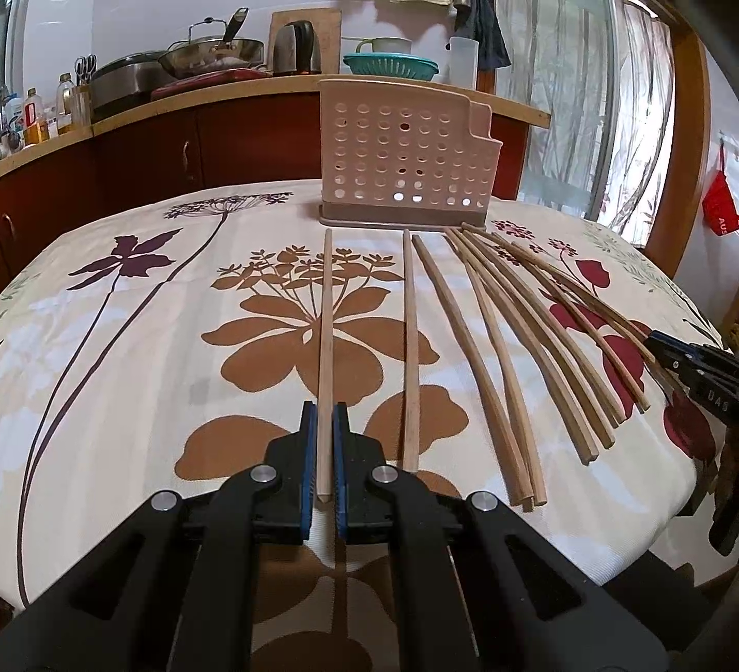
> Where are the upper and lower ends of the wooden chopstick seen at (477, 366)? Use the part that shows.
(413, 236) and (522, 502)
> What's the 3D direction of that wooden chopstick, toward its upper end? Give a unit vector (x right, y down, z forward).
x=-0.09, y=-0.66, z=0.74
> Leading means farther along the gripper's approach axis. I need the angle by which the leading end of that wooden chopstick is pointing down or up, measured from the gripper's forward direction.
Up by 26 deg
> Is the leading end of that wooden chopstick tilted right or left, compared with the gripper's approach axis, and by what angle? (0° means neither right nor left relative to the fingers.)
Right by 1 deg
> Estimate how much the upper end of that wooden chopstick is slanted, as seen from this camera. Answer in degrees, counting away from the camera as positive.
47
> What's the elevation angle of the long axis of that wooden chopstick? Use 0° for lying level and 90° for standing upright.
0 deg
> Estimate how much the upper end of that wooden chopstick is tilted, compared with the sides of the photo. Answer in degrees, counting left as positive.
22
